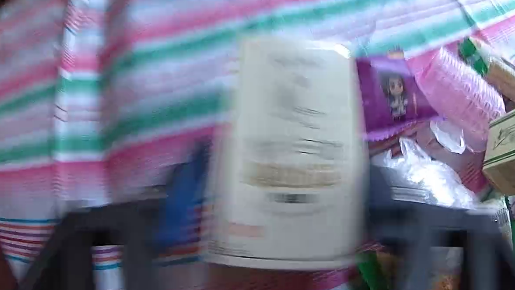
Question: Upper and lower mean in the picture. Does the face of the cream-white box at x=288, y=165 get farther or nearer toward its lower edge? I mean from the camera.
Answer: Nearer

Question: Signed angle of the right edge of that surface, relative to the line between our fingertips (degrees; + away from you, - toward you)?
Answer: 1

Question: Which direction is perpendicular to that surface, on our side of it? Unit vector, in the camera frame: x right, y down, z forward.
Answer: x=-0.04, y=-0.25, z=-0.97

